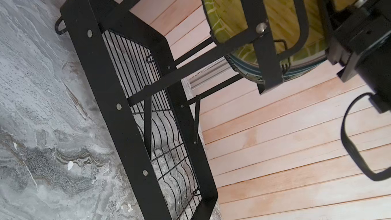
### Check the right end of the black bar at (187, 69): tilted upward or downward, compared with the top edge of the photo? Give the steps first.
Ends: right (259, 28); left (128, 102)
Result: Up

